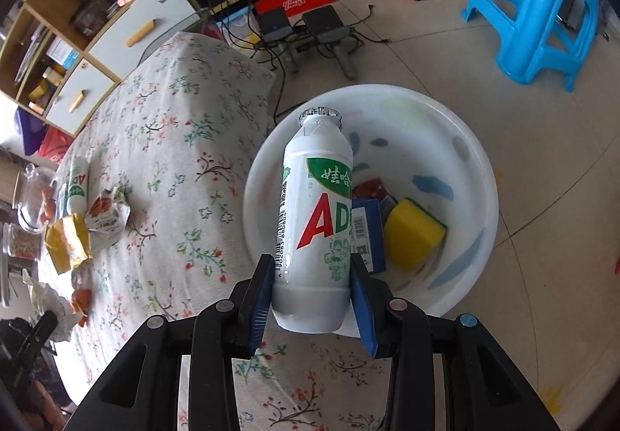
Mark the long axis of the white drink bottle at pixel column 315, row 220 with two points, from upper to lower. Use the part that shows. column 321, row 107 and column 308, row 333
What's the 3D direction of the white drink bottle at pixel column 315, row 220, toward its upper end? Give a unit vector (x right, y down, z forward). x=0.06, y=-0.97, z=0.23
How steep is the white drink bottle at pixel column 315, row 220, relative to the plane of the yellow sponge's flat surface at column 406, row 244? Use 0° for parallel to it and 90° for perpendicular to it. 37 degrees
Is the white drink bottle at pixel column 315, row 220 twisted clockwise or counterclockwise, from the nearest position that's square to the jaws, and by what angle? 4 degrees clockwise
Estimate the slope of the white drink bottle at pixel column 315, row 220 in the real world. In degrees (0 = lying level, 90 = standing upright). 3 degrees
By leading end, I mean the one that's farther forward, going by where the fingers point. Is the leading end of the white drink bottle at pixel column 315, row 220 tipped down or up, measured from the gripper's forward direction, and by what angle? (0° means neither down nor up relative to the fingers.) 58 degrees up
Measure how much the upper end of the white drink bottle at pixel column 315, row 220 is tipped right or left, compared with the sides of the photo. 3 degrees right
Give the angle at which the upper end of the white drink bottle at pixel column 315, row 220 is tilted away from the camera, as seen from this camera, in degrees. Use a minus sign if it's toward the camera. 15
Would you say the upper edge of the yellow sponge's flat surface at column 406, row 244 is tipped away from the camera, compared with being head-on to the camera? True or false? false
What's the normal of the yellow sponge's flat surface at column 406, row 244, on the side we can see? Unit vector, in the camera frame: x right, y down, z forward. x=-0.71, y=0.44, z=-0.55
